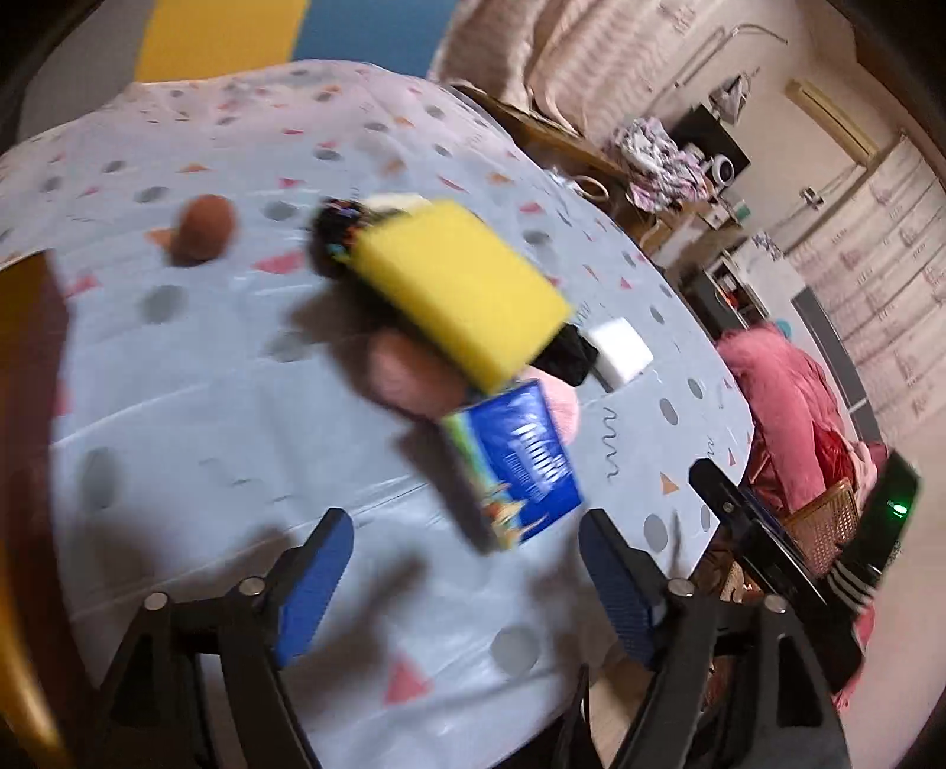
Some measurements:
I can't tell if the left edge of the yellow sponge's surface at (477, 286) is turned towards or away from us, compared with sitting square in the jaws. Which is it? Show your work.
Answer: Normal (right, down, forward): x=0.39, y=-0.36, z=-0.85
Line between the fingertips: x=1.00, y=0.01, z=0.04
Result: towards
